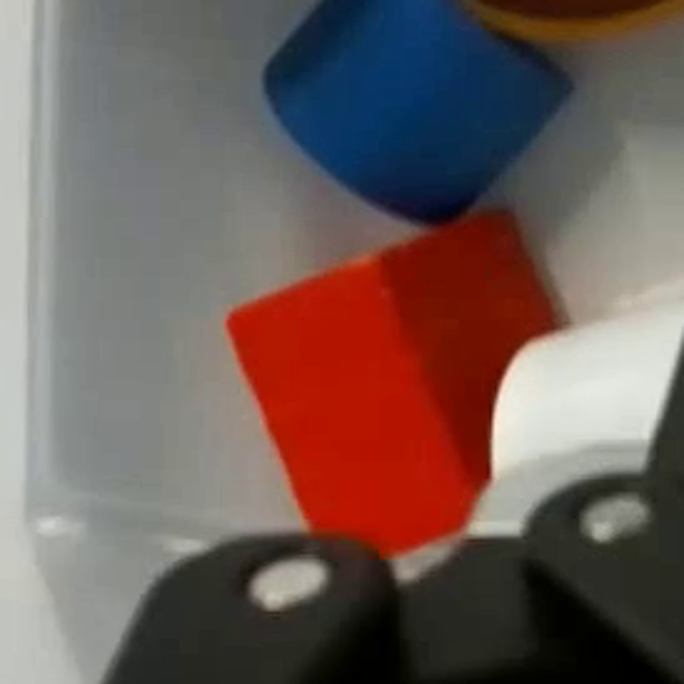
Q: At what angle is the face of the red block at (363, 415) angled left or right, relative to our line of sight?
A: 27 degrees left
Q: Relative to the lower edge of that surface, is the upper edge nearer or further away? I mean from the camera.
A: nearer
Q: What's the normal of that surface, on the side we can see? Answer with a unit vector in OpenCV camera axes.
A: x=-0.45, y=0.20, z=-0.87
